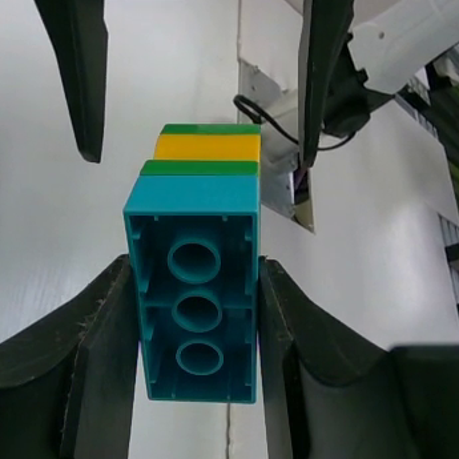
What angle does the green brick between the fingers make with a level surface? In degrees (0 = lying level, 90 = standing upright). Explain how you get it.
Ends: right 258,167; left 141,168
Axis, left to right (right, down, forward): [1.00, 0.00, -0.02]
Up: [0.69, -0.34, -0.63]
Result: 45 degrees
